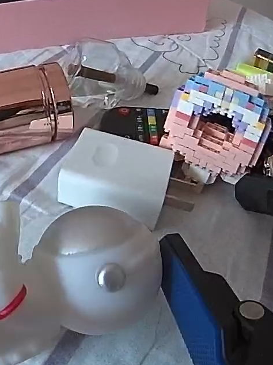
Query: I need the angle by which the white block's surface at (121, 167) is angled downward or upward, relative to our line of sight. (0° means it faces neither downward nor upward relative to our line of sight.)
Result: upward by 45°
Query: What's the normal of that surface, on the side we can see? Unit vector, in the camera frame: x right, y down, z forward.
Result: (0.15, -0.67, -0.73)
